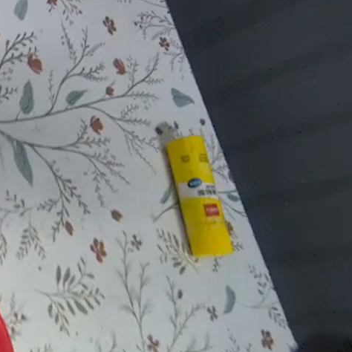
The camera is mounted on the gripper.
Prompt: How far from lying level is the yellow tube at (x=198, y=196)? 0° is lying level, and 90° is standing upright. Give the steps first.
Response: Ends: upper (x=183, y=137); lower (x=214, y=256)
Axis, lower to upper (right, down, forward): [-0.21, -0.96, 0.19]
Up: [0.84, -0.27, -0.47]
Result: 0 degrees

